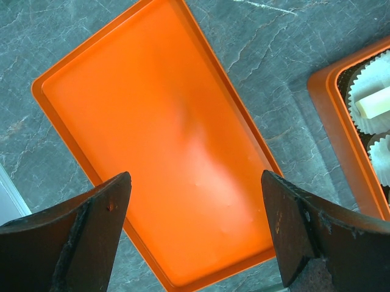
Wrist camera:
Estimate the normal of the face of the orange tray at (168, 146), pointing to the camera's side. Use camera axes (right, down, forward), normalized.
x=-0.12, y=0.20, z=-0.97
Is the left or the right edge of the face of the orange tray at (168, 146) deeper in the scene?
The left edge.
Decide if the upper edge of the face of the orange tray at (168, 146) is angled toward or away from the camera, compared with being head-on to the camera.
Toward.
